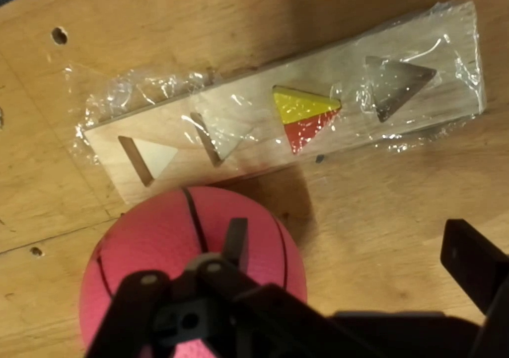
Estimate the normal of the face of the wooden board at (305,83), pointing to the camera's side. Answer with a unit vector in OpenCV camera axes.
x=-0.17, y=0.45, z=-0.88
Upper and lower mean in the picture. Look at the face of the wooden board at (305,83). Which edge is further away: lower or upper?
lower
